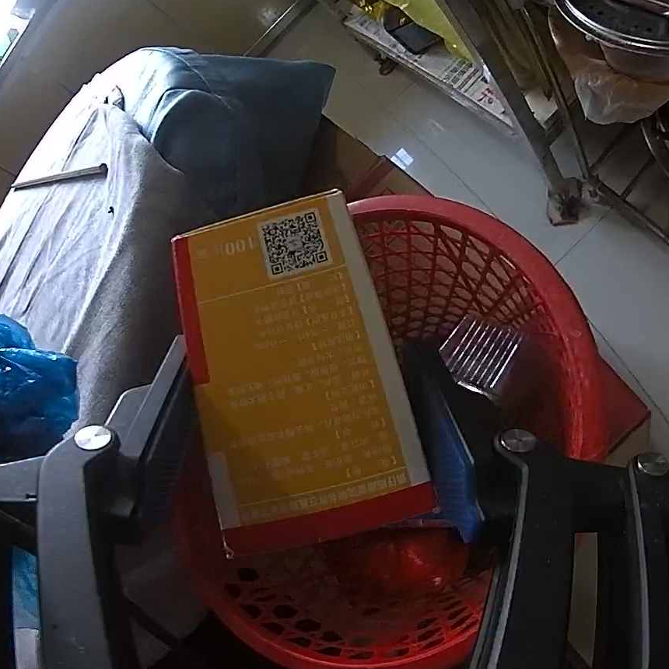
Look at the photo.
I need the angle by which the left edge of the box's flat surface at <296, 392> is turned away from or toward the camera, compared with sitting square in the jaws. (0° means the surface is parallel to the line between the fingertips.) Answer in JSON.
{"direction": "away", "degrees": 5}
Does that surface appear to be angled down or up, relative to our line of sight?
Up.
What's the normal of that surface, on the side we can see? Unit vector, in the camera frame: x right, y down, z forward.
(-0.02, -0.26, -0.96)
